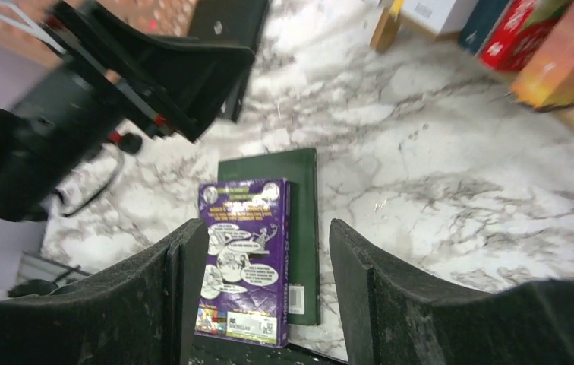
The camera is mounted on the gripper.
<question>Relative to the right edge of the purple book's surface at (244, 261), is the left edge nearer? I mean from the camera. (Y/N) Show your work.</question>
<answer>Normal (right, down, forward): [-0.40, -0.19, -0.90]
Result: N</answer>
